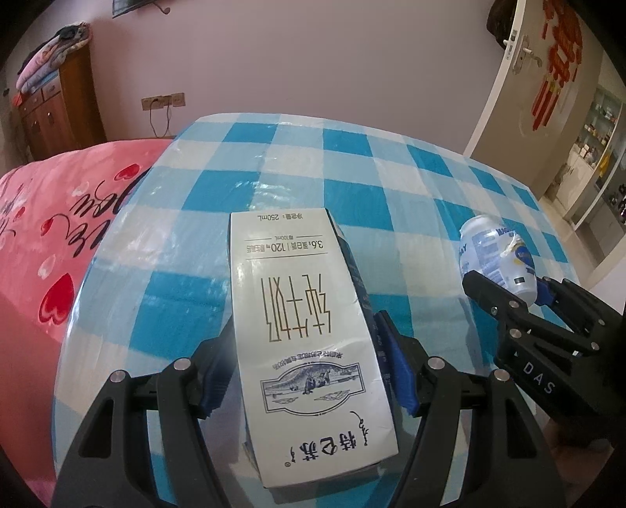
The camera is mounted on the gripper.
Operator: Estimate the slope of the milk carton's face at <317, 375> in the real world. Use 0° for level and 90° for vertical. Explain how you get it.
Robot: Normal (right, down, forward): (0.07, -0.67, -0.74)
Up: (0.13, -0.58, -0.81)
Result: 7 deg
